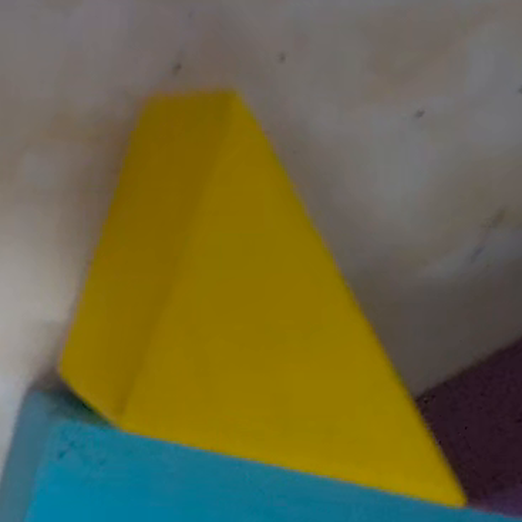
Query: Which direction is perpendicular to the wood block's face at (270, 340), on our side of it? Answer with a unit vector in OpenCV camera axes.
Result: [0.36, 0.12, -0.92]
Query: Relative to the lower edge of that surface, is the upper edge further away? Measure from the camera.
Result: No.
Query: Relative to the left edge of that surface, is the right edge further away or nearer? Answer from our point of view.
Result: Further away.
